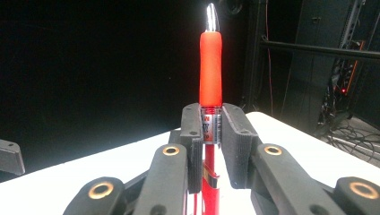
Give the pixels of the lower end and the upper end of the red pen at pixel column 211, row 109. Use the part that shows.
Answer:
column 210, row 214 and column 211, row 3
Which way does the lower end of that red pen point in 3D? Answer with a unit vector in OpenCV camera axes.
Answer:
x=0.01, y=1.00, z=0.09
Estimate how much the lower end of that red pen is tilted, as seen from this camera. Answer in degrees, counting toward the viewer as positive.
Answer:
-7
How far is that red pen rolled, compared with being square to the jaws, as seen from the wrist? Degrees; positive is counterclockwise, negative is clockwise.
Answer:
1
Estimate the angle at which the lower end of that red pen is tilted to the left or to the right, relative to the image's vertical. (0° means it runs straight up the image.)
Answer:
0 degrees
